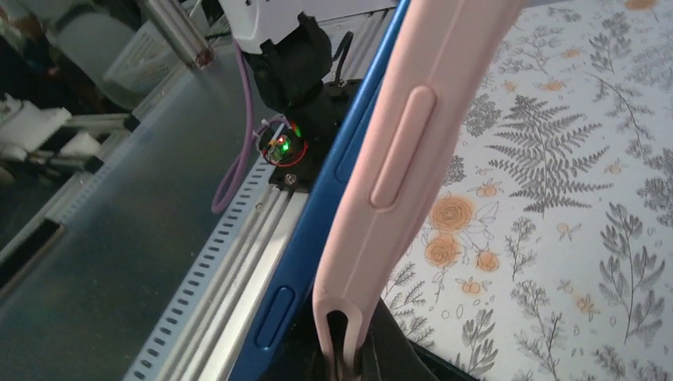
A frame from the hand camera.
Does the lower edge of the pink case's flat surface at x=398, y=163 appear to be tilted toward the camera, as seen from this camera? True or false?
False.
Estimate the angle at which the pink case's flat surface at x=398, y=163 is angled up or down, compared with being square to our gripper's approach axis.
0°.
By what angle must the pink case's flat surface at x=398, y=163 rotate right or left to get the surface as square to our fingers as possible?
Turn it 3° right.
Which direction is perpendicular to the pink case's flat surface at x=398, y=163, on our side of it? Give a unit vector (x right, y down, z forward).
x=-0.08, y=0.42, z=-0.90
